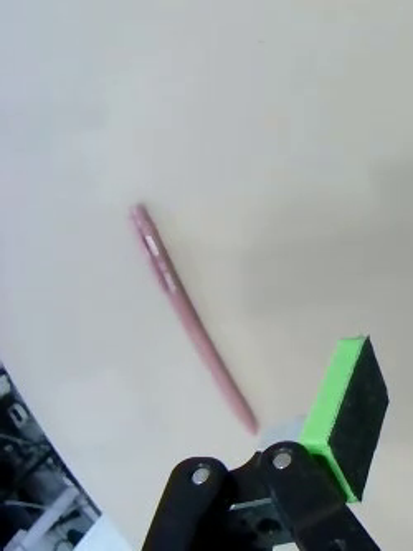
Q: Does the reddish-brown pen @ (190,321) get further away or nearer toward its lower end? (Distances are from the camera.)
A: further away
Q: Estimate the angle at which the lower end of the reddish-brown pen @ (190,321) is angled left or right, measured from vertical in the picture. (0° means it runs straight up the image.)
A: 28° right
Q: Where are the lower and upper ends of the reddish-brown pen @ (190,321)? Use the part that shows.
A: (256,432) and (135,205)
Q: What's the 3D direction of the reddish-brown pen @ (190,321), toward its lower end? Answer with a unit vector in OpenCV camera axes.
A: (0.43, 0.87, 0.24)
